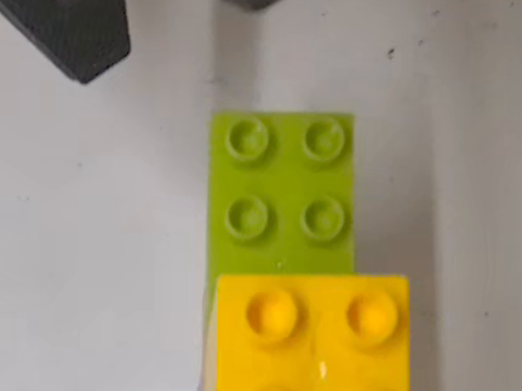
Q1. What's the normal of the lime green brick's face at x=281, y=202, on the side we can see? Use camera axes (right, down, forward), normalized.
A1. [0.20, -0.39, -0.90]

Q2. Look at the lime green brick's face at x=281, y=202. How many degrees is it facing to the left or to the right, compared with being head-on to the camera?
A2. 14° right

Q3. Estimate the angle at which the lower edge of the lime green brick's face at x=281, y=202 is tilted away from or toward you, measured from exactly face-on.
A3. 23° toward

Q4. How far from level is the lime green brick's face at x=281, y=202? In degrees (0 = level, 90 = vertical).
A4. 3°

